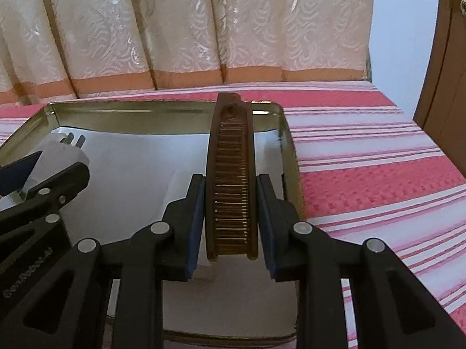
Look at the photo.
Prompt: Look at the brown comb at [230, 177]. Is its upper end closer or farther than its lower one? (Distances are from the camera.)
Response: Farther.

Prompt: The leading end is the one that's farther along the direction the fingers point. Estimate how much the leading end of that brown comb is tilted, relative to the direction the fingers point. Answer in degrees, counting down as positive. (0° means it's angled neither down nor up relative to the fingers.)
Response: -34

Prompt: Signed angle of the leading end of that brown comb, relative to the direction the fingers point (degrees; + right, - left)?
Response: 1

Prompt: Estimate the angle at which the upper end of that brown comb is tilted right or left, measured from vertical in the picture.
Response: 1° right.

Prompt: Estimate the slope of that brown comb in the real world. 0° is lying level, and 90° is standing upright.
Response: 17°.

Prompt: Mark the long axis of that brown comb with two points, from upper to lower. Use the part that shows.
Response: [231, 92] and [229, 260]

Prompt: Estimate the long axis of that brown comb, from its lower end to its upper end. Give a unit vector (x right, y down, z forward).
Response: x=0.00, y=-0.88, z=0.47

